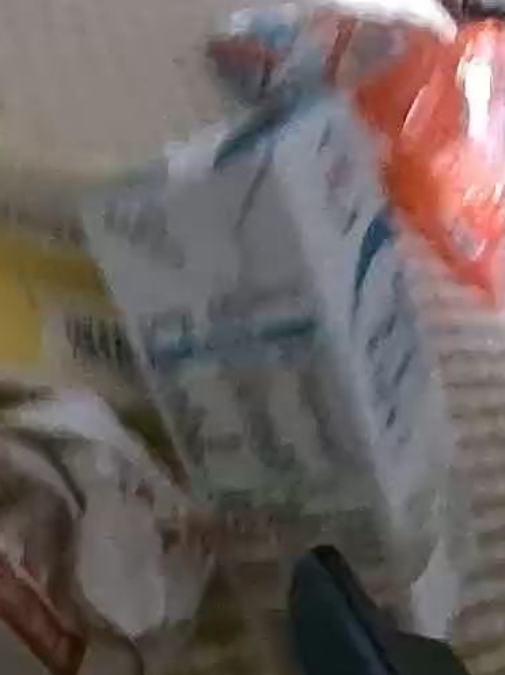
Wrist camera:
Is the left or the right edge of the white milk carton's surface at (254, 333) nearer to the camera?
Right.
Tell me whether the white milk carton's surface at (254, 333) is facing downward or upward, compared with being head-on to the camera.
Down.
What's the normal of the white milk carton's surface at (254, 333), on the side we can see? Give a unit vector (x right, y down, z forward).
x=-0.39, y=0.33, z=-0.86
